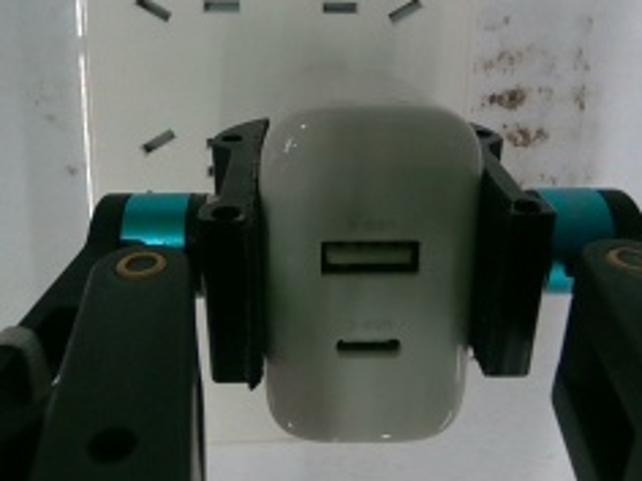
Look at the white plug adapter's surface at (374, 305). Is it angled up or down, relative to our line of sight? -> down
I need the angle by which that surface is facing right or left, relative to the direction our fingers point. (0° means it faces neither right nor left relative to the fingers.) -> right by 1 degree
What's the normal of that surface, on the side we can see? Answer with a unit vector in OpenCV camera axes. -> [0.07, 0.33, -0.94]
